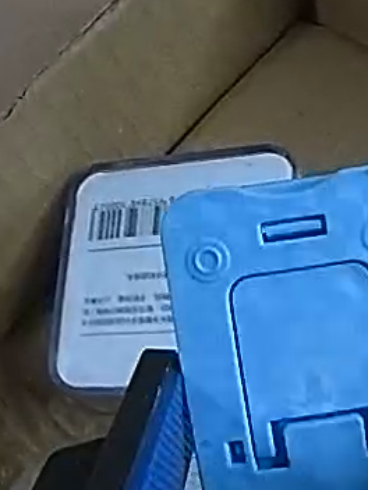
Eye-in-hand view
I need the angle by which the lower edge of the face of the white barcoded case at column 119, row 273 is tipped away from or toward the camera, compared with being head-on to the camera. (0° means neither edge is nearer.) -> 23 deg toward
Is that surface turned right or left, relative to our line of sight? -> left
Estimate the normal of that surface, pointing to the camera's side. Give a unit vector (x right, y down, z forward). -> x=-0.36, y=-0.39, z=-0.85
